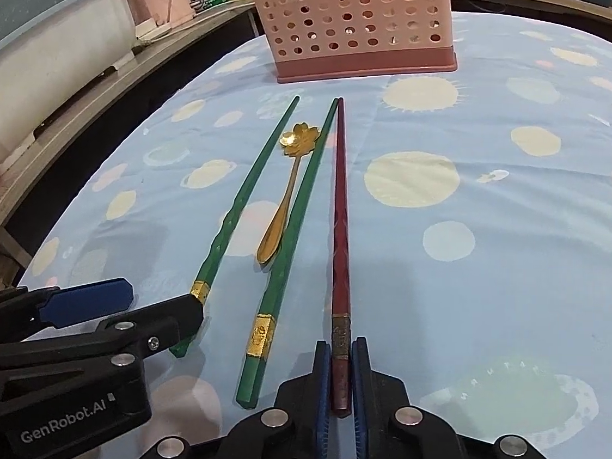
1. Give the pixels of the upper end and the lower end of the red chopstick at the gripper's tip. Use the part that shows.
(340, 98) and (341, 417)
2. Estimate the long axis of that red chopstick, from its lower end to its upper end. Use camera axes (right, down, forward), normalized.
(0.07, -0.72, 0.69)
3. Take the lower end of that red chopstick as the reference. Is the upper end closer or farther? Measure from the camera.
Farther
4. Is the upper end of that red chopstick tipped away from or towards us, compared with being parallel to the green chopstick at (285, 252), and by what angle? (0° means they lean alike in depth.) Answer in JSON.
{"direction": "away", "degrees": 2}
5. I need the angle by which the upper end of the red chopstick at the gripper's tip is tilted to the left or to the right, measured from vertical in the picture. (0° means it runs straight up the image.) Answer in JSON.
{"direction": "none", "degrees": 0}
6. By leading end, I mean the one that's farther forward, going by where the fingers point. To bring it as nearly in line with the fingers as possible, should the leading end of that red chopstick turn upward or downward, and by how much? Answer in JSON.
{"turn": "down", "degrees": 38}
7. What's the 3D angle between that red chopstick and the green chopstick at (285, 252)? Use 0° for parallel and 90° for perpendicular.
8 degrees
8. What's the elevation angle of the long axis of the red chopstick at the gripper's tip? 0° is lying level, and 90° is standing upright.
1 degree
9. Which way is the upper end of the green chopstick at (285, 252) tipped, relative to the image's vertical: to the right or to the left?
Right
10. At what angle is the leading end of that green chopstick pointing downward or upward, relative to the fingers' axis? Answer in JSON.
{"direction": "up", "degrees": 39}
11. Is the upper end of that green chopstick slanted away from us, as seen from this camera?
Yes
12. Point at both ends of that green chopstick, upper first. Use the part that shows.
(336, 98) and (244, 408)
